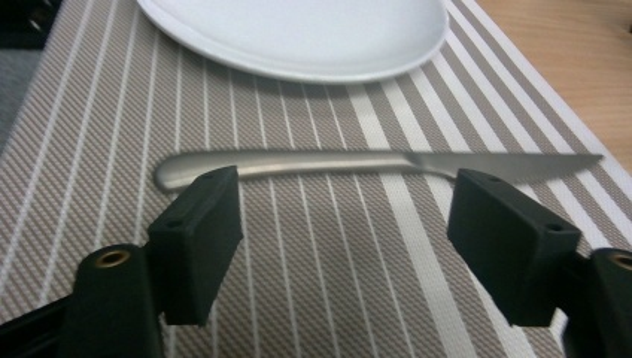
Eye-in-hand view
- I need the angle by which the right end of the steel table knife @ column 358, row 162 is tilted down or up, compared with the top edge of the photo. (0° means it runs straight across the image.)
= Down by 1 degree
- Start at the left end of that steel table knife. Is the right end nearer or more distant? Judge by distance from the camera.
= More distant
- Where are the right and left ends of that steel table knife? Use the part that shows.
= column 601, row 165 and column 153, row 159
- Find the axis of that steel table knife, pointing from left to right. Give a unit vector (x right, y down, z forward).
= (0.98, 0.00, 0.20)
